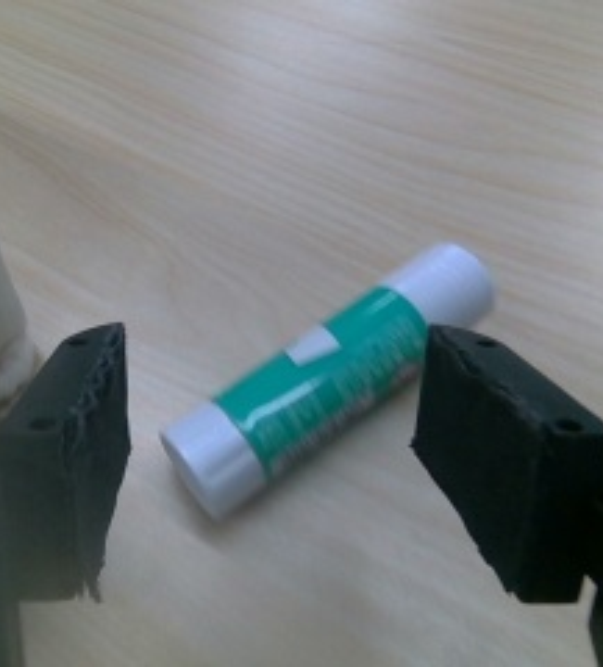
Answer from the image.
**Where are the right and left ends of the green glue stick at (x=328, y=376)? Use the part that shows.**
(x=480, y=262) and (x=184, y=483)

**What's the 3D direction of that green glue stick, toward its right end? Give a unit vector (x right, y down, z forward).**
x=0.75, y=-0.53, z=0.39

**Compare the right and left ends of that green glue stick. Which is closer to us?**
Left.

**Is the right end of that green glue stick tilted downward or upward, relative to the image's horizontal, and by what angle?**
Up by 37°.

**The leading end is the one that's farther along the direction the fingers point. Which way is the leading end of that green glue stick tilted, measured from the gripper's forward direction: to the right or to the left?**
Right.

